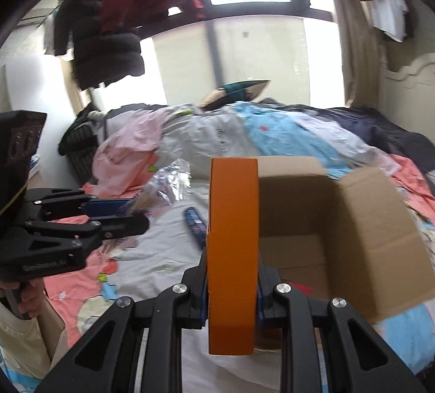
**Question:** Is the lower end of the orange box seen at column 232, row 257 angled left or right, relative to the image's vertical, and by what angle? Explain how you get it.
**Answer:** Ends: lower column 231, row 355; upper column 233, row 157
Result: 1 deg left

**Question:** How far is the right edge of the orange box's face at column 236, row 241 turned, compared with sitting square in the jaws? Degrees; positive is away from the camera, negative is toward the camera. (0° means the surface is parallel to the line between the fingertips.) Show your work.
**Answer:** Normal (right, down, forward): [-0.10, -0.20, -0.97]
Line between the fingertips: [1.00, 0.00, -0.07]
Result: -2

